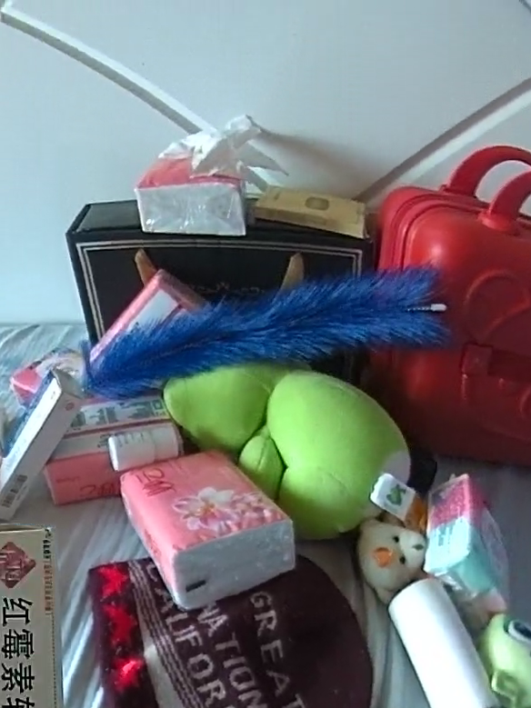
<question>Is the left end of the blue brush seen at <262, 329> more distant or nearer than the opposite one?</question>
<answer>more distant</answer>
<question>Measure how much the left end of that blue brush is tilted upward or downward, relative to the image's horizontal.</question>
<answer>down by 12 deg</answer>
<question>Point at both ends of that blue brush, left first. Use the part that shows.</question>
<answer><80, 377> and <444, 301></answer>
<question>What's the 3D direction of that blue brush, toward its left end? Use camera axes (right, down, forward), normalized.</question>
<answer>x=-0.96, y=0.23, z=0.18</answer>
